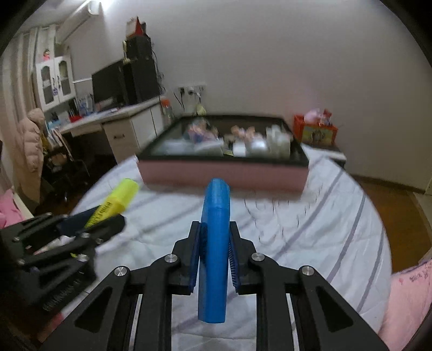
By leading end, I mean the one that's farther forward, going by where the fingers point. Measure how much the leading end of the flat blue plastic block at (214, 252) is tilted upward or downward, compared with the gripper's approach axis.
45° up

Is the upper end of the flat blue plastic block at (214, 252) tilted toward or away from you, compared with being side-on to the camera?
Away

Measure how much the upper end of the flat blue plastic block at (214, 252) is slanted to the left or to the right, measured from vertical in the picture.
2° right

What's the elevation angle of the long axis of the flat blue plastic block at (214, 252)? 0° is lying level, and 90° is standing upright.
21°

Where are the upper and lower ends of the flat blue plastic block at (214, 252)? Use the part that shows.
(216, 178) and (211, 323)

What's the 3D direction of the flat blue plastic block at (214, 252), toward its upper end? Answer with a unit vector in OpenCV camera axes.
(0.03, -0.83, 0.55)

